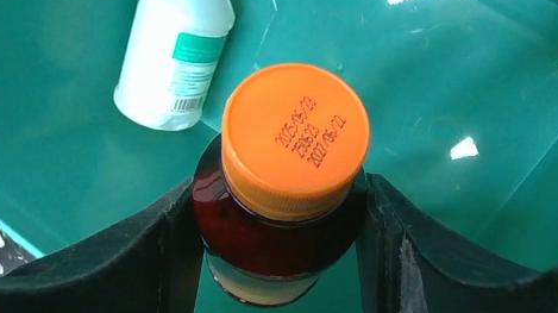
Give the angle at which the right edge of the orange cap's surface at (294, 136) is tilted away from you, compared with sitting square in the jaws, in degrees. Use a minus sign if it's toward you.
7
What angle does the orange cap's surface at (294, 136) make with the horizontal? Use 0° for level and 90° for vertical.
55 degrees
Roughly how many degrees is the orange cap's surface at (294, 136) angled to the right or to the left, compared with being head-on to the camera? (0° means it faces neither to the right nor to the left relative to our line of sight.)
8 degrees right
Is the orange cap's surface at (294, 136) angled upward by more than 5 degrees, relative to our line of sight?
yes
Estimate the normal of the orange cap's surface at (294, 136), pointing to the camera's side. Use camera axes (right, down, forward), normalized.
x=0.09, y=-0.40, z=-0.91
